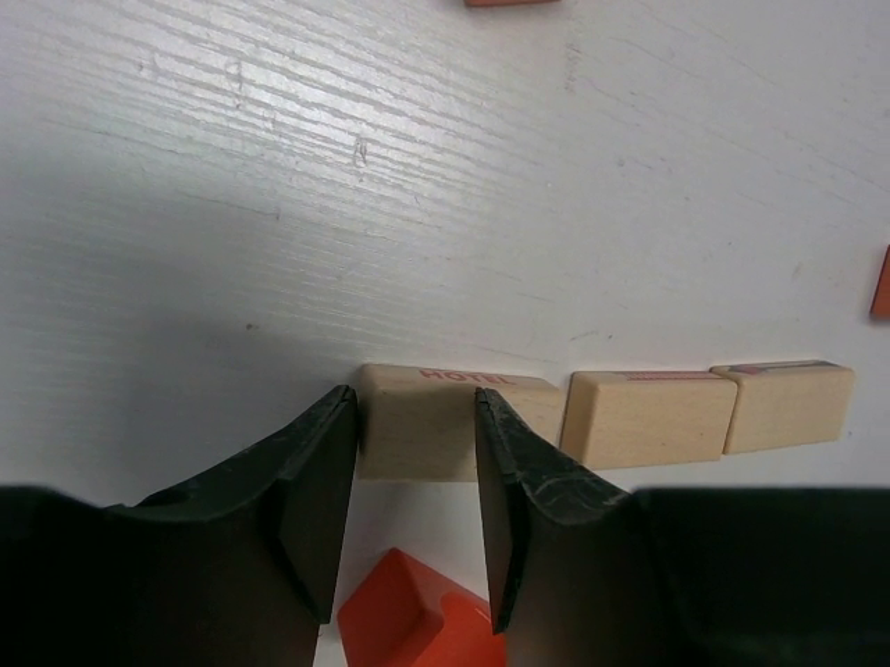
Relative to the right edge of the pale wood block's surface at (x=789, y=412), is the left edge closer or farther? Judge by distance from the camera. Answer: Closer.
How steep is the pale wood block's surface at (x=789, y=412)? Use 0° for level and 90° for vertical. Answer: 1 degree.
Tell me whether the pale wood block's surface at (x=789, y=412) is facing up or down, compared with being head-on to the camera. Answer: Down.
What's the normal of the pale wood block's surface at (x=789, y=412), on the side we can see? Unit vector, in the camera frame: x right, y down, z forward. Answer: x=0.35, y=0.24, z=-0.91
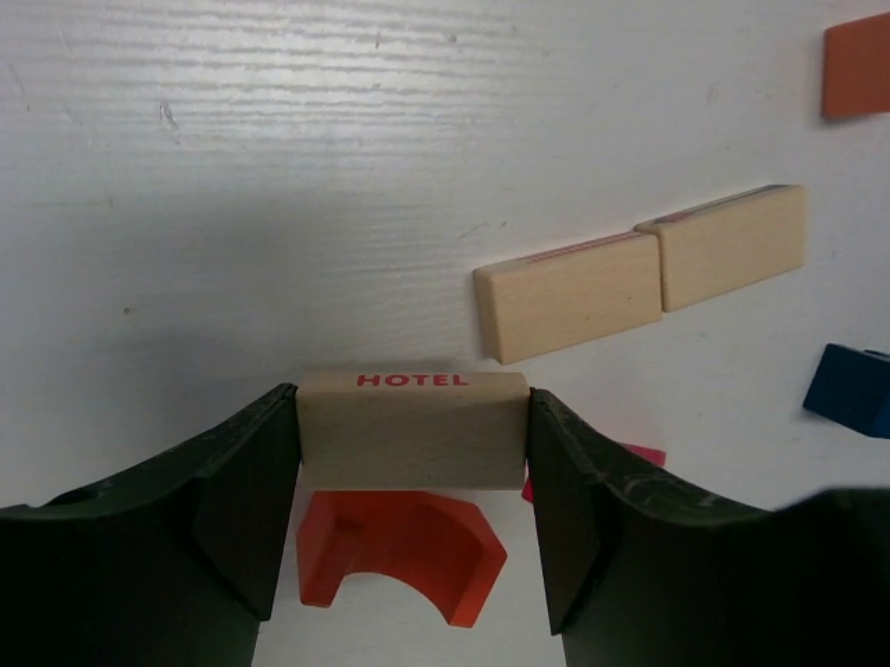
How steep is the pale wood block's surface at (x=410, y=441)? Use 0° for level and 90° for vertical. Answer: 18 degrees.
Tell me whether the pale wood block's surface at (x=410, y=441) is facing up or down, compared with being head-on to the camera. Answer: Down.
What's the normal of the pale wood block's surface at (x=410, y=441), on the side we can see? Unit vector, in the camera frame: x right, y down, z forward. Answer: x=0.00, y=0.33, z=-0.94
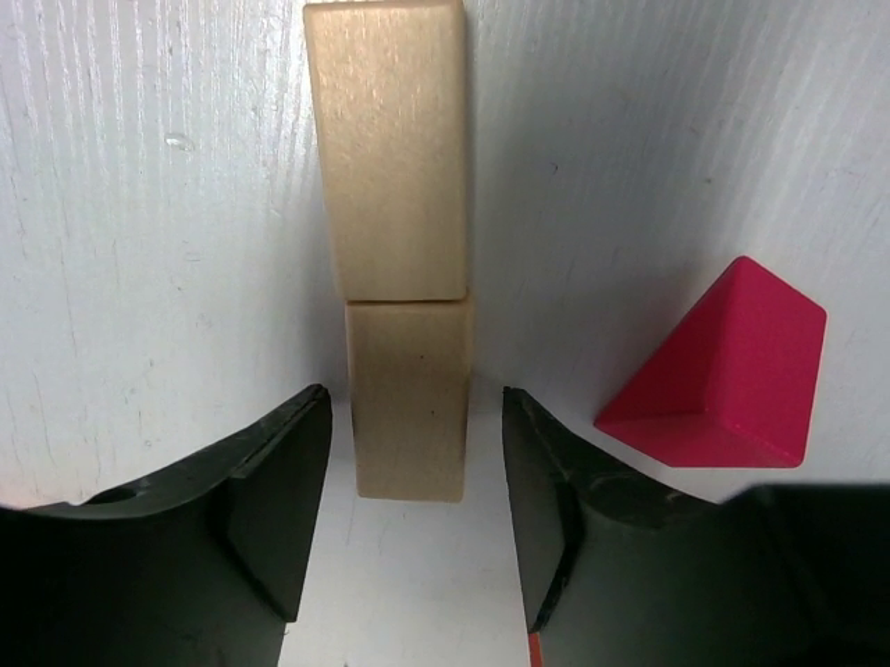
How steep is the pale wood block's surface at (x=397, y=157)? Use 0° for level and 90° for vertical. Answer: 1 degree.
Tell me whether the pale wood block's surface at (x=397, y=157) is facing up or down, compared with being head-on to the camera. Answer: Down.
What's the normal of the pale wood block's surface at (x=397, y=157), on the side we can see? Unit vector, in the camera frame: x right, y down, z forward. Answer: x=-0.02, y=0.45, z=-0.89
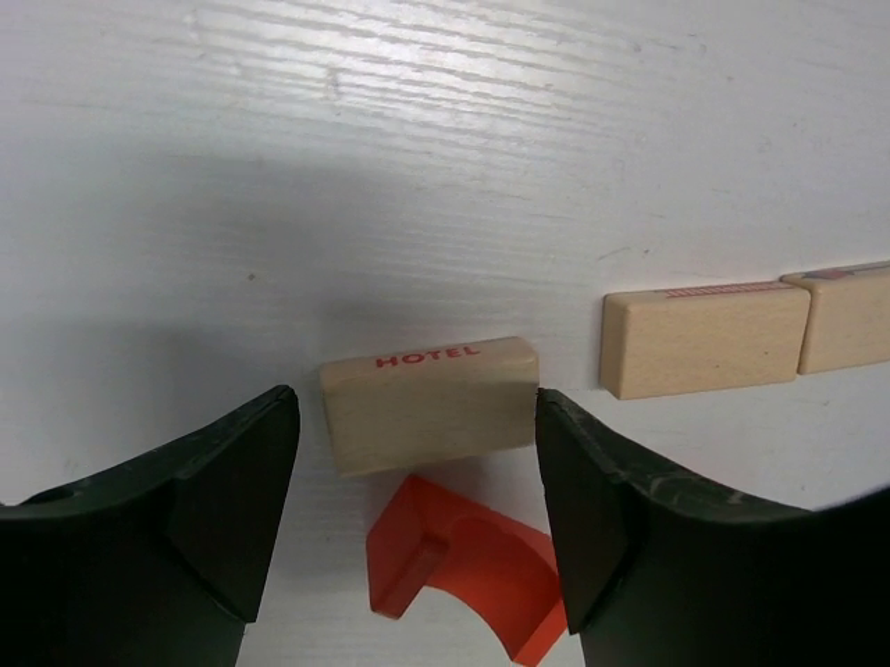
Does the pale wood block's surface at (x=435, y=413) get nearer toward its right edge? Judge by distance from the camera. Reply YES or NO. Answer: NO
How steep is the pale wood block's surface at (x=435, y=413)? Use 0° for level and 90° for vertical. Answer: 4 degrees.
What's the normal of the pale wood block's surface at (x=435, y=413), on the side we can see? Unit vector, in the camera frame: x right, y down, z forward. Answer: x=0.21, y=0.26, z=-0.94
